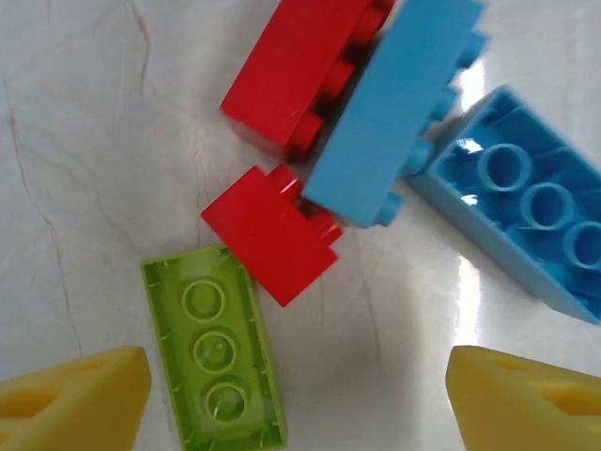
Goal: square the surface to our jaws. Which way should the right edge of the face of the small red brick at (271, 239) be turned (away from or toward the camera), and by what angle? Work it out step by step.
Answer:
Normal (right, down, forward): (0.00, 0.08, -1.00)
Line between the fingertips: (1.00, -0.01, 0.01)
Result: turn it 1° away from the camera
